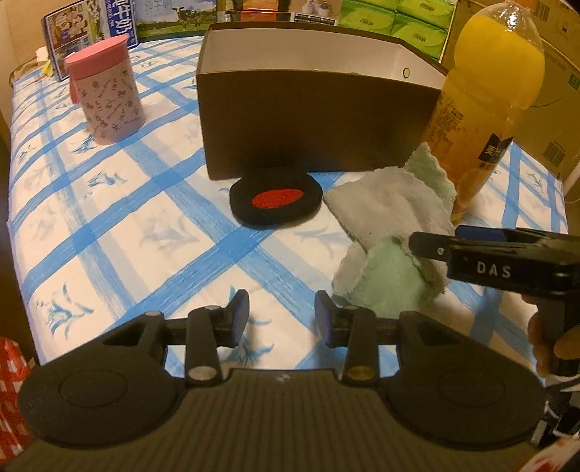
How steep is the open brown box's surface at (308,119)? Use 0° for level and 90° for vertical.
90 deg
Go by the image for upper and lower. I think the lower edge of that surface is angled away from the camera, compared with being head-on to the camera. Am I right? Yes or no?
yes
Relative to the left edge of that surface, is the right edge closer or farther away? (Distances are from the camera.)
farther away
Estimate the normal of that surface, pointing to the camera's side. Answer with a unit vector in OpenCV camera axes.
(0.18, 0.83, -0.54)
